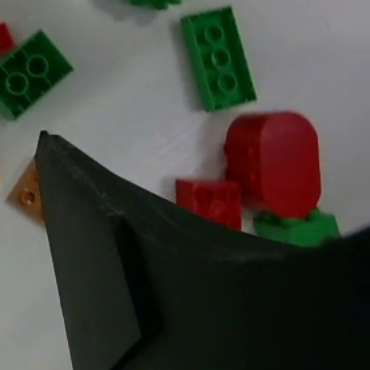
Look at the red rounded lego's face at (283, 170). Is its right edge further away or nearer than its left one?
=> further away
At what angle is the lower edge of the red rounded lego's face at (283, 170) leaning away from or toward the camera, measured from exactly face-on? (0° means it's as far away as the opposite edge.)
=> away by 3 degrees
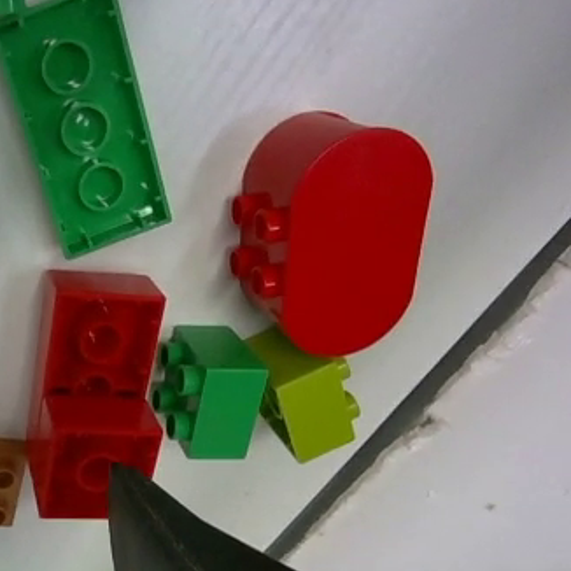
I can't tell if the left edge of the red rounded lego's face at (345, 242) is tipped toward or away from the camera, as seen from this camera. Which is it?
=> toward
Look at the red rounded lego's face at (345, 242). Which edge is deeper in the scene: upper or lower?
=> lower
